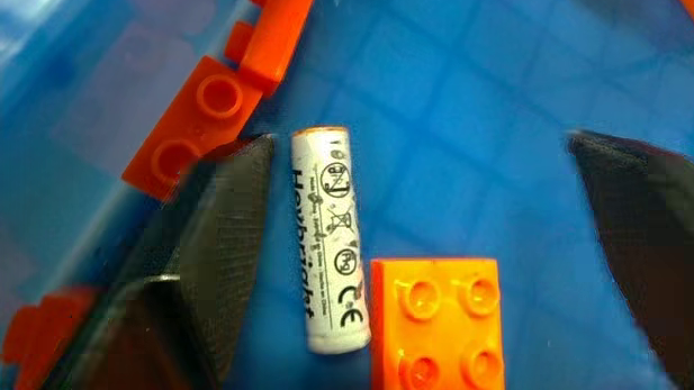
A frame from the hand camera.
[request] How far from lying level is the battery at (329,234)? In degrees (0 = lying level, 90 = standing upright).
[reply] 0 degrees
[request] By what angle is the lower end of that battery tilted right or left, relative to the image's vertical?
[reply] right by 5 degrees
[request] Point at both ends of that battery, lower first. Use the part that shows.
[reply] (339,354) and (319,126)
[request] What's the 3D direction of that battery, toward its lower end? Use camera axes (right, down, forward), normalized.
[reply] [0.10, 0.99, -0.03]
